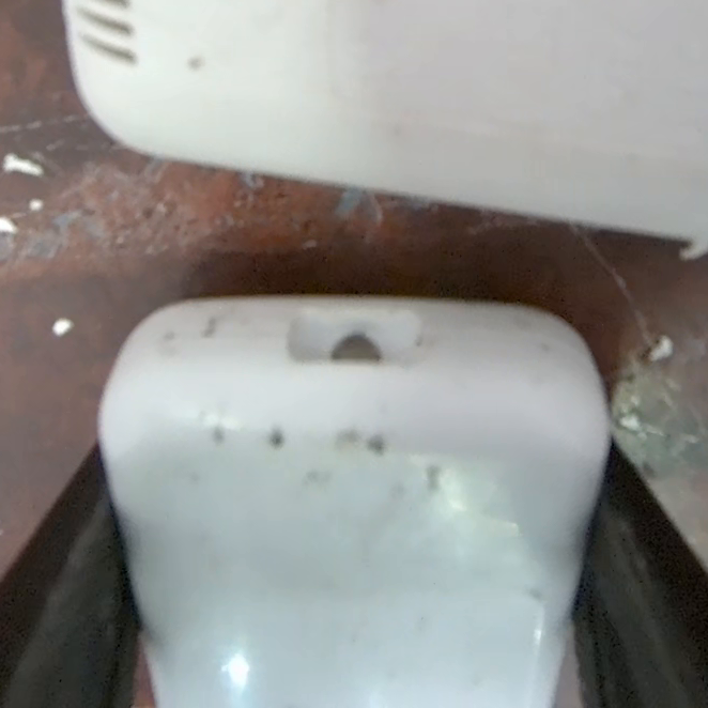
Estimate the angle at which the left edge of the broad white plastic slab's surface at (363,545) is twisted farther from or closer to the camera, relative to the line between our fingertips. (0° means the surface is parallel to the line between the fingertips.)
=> Farther from the camera by 2 degrees.
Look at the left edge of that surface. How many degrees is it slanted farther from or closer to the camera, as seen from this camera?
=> Farther from the camera by 2 degrees.
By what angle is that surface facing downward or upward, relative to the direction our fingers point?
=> Upward by 7 degrees.
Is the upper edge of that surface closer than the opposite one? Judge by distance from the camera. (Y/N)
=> Y
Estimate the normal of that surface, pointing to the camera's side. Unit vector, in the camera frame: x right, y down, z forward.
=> x=-0.03, y=0.64, z=-0.77
